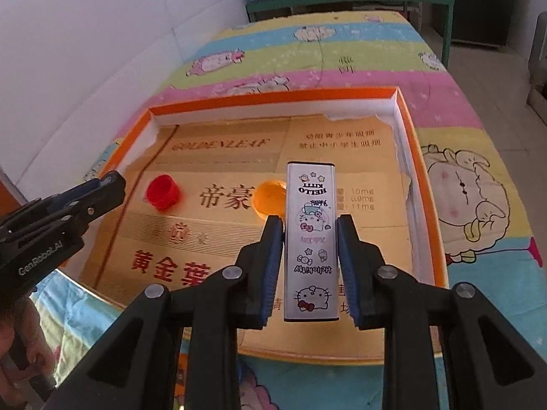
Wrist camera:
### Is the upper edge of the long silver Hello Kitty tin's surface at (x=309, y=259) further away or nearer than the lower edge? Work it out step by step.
Normal (right, down, forward): x=-0.07, y=-0.35, z=-0.94
Result: Further away

